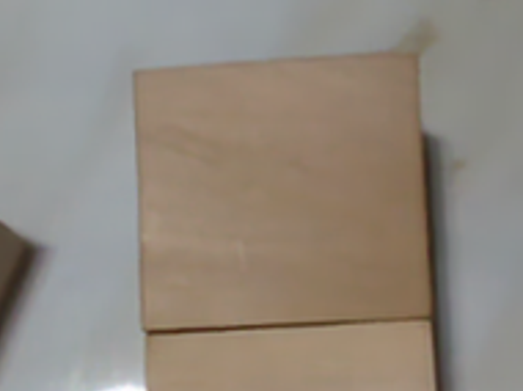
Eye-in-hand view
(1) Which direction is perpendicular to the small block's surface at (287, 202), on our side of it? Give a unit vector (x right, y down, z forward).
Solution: [-0.05, -0.22, -0.97]
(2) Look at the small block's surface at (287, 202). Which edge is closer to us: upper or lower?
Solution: The lower edge.
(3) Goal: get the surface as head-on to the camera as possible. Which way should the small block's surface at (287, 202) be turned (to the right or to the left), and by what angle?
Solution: Turn it 2° to the right.
